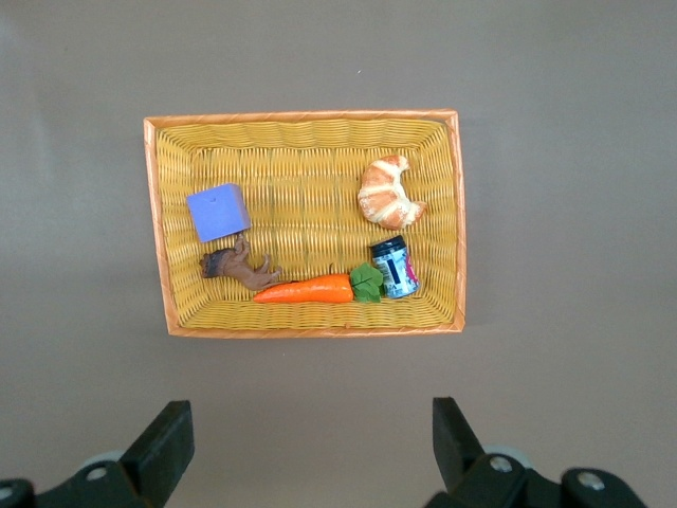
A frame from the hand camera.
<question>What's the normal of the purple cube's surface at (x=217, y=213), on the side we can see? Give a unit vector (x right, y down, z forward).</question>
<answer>x=0.06, y=0.07, z=-1.00</answer>
